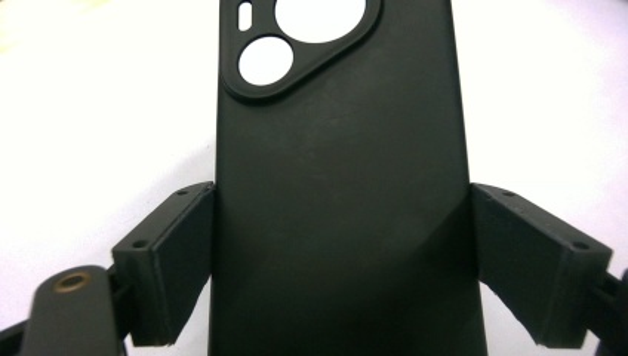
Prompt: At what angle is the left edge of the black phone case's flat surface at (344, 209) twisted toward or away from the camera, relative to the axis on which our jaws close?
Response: 6° away

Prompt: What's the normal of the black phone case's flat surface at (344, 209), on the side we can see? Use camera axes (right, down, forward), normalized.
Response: x=-0.10, y=-0.16, z=-0.98

